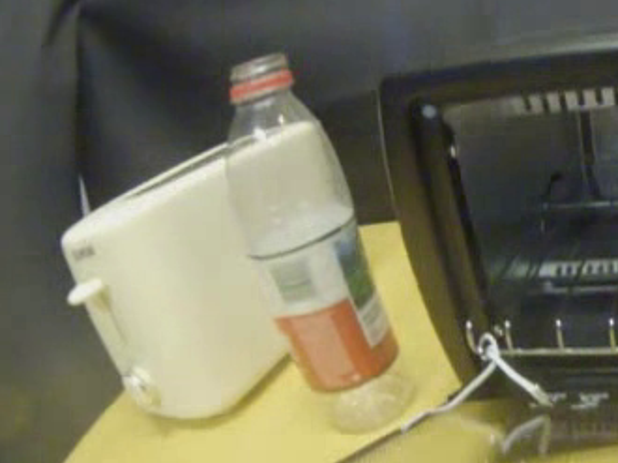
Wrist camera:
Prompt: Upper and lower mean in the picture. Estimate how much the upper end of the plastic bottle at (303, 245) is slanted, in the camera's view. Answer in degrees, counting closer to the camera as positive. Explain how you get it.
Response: Ends: upper (262, 56); lower (379, 426)
Axis, lower to upper (right, down, forward): [-0.30, -0.92, -0.23]
Result: 16

